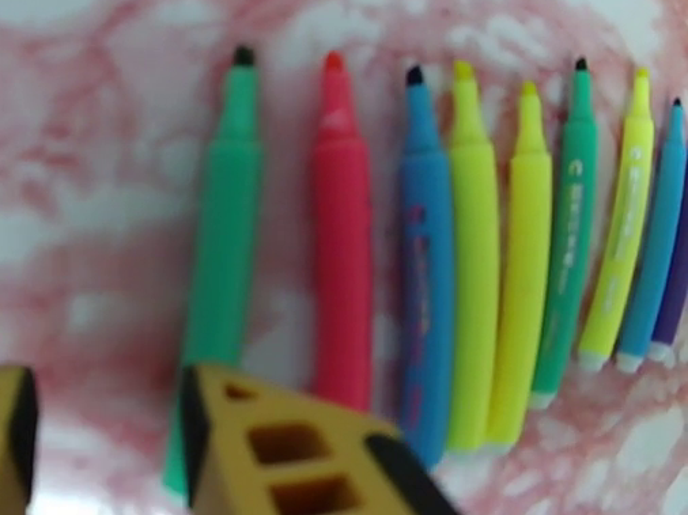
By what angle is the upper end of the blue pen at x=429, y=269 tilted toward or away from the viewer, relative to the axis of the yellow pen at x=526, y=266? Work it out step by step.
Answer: Ends: upper x=412, y=67; lower x=418, y=467
Axis, lower to upper (right, down, forward): (-0.06, -1.00, -0.07)
Other ends: upper x=525, y=82; lower x=497, y=446
Other axis, lower to upper: (0.06, -1.00, 0.01)
Result: 6 degrees toward.
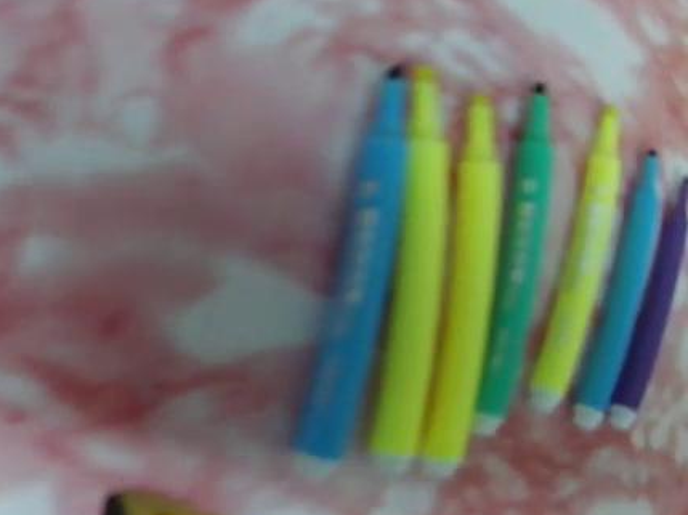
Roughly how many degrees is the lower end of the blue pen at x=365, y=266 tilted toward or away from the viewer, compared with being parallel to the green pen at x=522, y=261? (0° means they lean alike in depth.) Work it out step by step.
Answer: Ends: lower x=313, y=463; upper x=394, y=65
Axis, upper to lower (right, down, forward): (-0.20, 0.97, -0.15)
Other ends: lower x=484, y=435; upper x=534, y=83
Other axis, upper to lower: (-0.22, 0.95, -0.21)
Result: 4 degrees away.
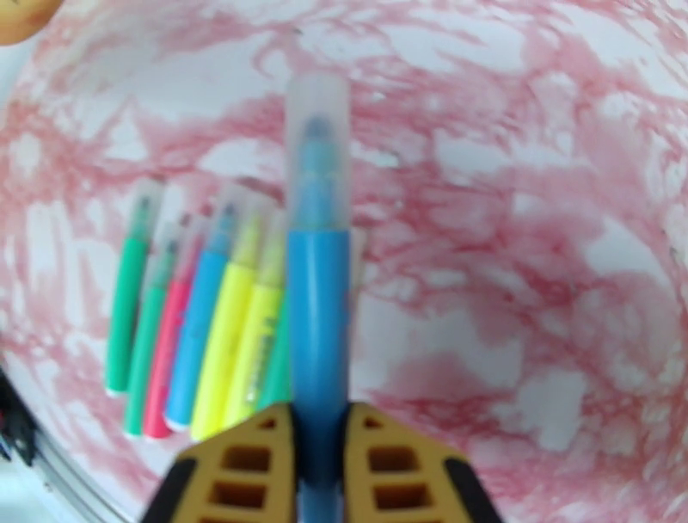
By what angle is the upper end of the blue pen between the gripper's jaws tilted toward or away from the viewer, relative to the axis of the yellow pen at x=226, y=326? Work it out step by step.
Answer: Ends: upper x=318, y=72; lower x=321, y=522
Axis, lower to upper (right, down, forward): (0.00, -1.00, -0.06)
Other ends: upper x=257, y=210; lower x=202, y=441
Other axis, lower to upper: (0.24, -0.96, 0.10)
Result: 9 degrees toward.
